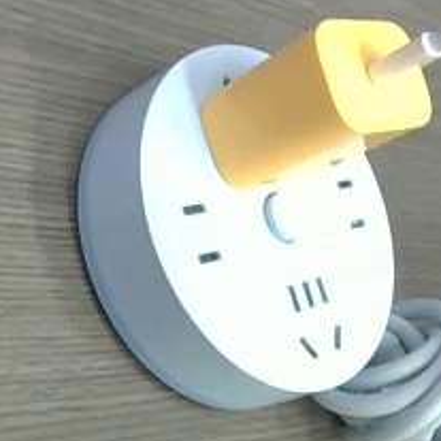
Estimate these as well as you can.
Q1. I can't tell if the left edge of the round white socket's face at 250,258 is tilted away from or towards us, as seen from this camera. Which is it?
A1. Towards

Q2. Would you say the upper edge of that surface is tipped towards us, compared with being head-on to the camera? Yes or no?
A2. No

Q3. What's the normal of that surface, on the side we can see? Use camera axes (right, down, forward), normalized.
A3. [0.66, -0.30, -0.69]

